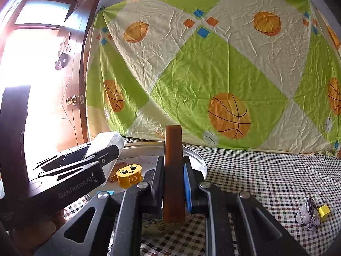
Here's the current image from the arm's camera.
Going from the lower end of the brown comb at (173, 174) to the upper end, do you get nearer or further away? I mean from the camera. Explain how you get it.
Ends: upper (174, 125); lower (173, 223)
Axis, lower to upper (right, down, forward): [0.02, -0.74, 0.67]
Result: further away

